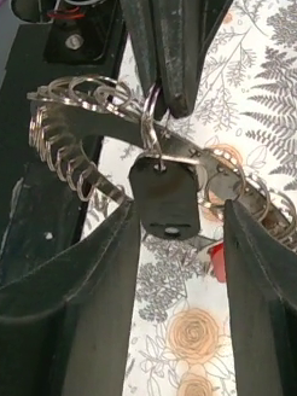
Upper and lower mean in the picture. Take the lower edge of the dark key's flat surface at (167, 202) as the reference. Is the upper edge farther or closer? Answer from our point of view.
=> closer
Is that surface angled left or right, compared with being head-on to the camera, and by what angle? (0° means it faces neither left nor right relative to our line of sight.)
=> 9° left
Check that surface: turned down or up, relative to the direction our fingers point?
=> up
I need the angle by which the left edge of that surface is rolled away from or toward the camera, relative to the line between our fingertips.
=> 4° away from the camera
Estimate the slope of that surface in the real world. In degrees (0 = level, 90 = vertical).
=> 69°
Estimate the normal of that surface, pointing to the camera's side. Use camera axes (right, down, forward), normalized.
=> x=-0.14, y=0.73, z=-0.67
